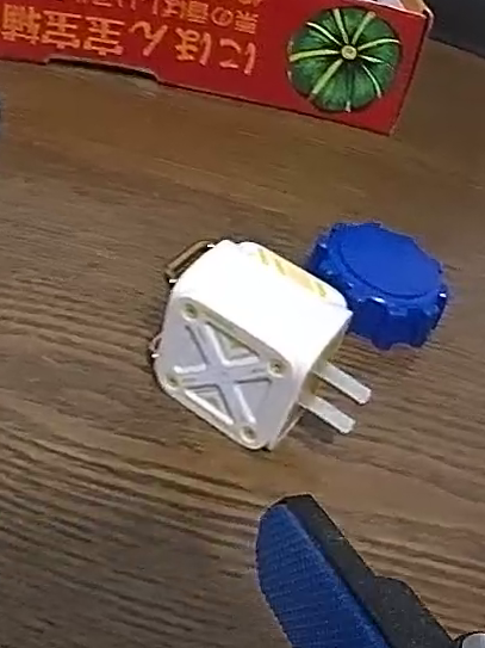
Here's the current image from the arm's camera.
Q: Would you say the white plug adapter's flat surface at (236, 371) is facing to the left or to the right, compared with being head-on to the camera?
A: Left
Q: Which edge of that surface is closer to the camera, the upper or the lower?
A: Upper
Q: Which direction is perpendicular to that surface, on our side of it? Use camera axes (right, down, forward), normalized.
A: [-0.51, 0.48, -0.72]
